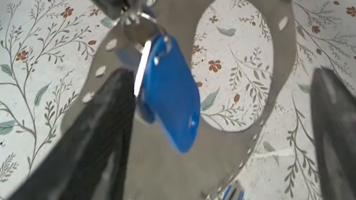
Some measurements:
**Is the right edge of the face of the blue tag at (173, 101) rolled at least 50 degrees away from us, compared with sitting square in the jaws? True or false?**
true

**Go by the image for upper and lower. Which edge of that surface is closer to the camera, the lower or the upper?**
the upper edge

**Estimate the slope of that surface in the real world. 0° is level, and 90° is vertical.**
77 degrees

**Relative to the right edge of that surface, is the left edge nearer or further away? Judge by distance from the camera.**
nearer

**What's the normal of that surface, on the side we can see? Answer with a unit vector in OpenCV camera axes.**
(0.81, 0.17, -0.56)

